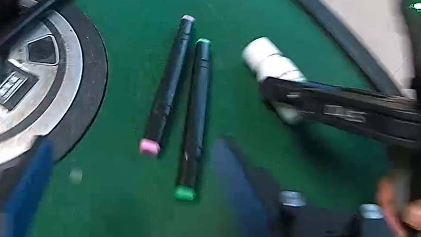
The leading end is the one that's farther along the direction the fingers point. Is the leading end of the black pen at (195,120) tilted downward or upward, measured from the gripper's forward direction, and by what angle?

33° upward

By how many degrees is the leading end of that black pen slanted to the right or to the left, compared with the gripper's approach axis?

16° to the right

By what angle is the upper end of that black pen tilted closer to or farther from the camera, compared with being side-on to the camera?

35° farther from the camera

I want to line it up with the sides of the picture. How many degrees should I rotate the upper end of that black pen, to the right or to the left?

turn it 8° to the left

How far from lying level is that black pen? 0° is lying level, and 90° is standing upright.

1°

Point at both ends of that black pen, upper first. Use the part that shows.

(204,38) and (183,200)

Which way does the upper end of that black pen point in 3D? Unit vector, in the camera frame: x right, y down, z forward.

[0.07, -0.84, 0.54]

